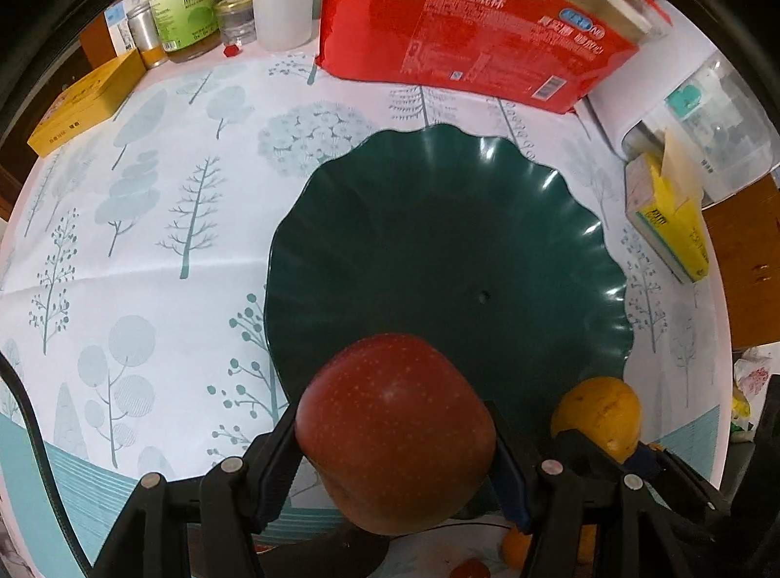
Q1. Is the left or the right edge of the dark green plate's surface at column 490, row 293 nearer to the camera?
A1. left

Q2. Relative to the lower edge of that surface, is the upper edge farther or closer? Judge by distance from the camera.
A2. farther

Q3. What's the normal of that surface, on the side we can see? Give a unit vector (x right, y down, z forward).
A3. [0.17, -0.27, -0.95]

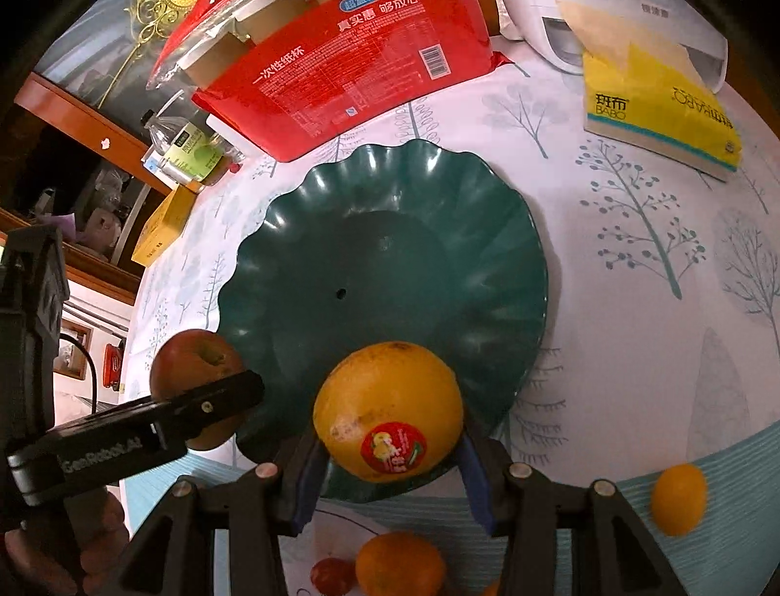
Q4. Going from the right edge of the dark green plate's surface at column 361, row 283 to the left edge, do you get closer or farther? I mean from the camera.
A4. farther

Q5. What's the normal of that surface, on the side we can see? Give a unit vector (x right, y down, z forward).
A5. [-0.41, -0.35, -0.84]

